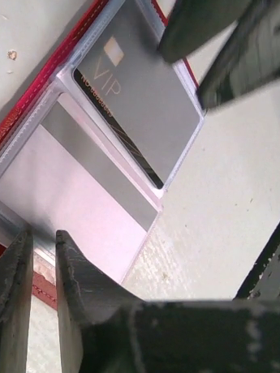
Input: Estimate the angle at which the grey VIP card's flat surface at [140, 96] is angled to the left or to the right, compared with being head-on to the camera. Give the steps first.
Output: Normal (right, down, forward): (0.76, 0.09, -0.64)
Result: to the right by 50°
